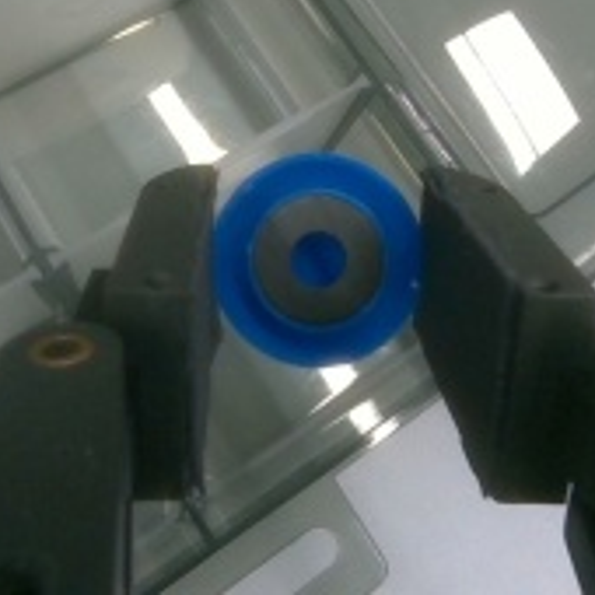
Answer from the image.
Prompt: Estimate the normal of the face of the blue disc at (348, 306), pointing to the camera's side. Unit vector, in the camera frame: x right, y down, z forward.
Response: [0.05, 0.22, -0.97]

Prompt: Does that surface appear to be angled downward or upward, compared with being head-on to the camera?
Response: down

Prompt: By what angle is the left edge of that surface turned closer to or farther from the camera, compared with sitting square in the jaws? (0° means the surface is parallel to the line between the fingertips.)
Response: 1° farther

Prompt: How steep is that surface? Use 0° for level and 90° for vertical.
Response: 21°

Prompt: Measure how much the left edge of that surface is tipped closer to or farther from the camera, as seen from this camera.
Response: 7° closer

